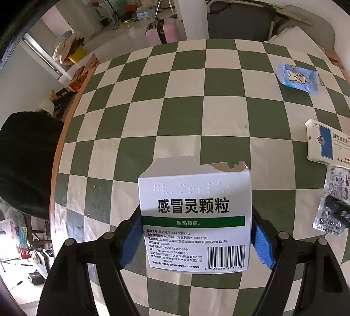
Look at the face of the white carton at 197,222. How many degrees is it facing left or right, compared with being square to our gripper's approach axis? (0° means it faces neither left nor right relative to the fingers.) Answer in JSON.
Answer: {"direction": "left", "degrees": 10}
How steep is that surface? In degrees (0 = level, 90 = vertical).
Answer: 10°
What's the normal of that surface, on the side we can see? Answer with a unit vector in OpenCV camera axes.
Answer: [-0.28, -0.11, -0.95]
